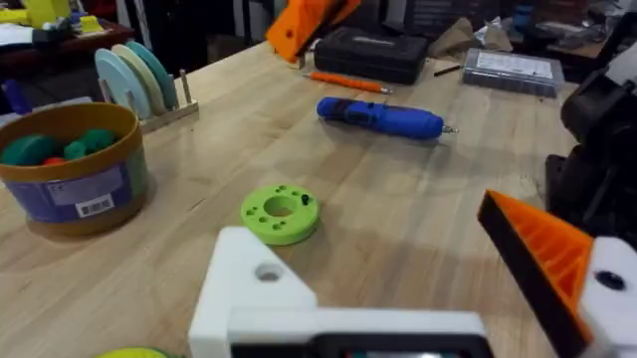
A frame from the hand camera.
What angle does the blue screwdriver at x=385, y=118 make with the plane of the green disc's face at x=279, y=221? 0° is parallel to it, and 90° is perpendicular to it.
1 deg
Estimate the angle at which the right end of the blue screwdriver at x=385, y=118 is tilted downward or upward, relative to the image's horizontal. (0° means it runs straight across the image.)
11 deg downward
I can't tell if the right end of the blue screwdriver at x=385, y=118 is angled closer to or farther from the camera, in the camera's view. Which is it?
closer to the camera
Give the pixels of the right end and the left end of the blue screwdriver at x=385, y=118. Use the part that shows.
x=458, y=132 and x=317, y=106
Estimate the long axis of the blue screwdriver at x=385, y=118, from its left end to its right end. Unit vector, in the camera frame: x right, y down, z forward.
x=0.91, y=0.24, z=-0.32
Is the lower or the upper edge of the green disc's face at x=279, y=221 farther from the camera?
the upper edge
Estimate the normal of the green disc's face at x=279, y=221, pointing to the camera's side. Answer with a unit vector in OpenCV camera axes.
x=0.01, y=-0.80, z=-0.60
